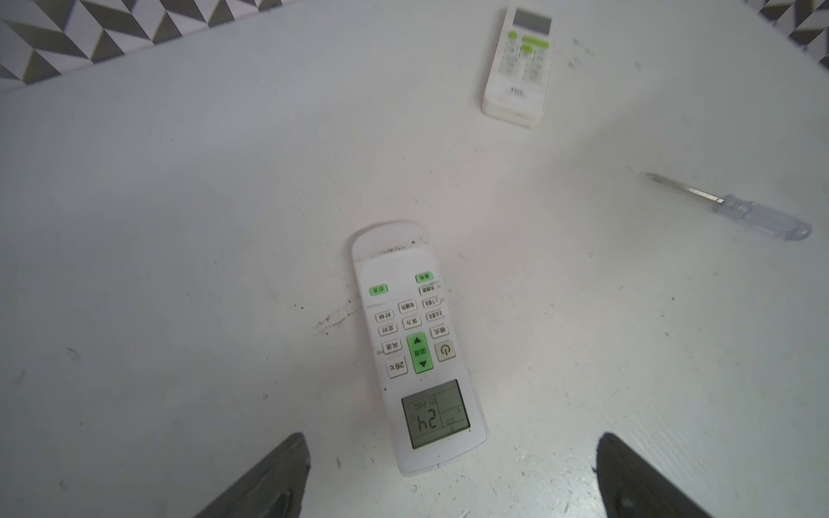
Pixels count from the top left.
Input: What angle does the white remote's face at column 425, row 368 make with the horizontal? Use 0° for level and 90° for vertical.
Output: 0°
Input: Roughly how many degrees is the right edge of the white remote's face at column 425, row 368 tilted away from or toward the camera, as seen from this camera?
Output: 2° away from the camera
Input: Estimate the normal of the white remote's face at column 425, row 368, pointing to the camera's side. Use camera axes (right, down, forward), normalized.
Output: [0.00, -0.41, -0.91]
